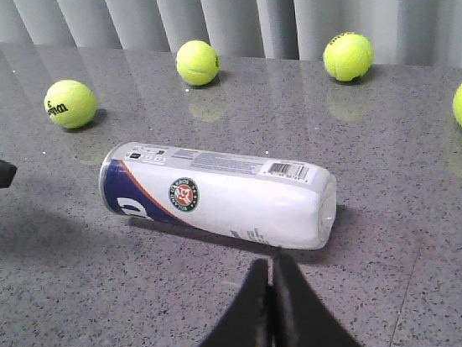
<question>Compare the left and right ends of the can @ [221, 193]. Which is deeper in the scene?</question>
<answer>left</answer>
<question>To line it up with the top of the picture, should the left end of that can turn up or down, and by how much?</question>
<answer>turn it 10° down</answer>
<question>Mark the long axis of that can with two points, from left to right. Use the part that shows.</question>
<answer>[100, 172] and [335, 213]</answer>
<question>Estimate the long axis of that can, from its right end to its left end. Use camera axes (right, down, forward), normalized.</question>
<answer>(-0.89, -0.13, 0.44)</answer>
